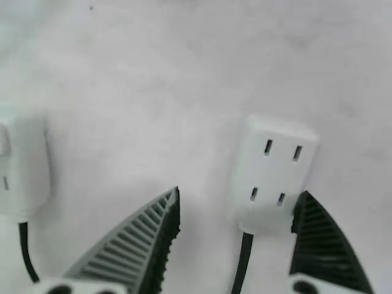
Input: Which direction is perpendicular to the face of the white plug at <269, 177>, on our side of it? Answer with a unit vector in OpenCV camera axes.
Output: x=-0.13, y=0.29, z=-0.95
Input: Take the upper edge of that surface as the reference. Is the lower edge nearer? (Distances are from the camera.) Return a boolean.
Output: False
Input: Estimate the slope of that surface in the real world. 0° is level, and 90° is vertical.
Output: 2°
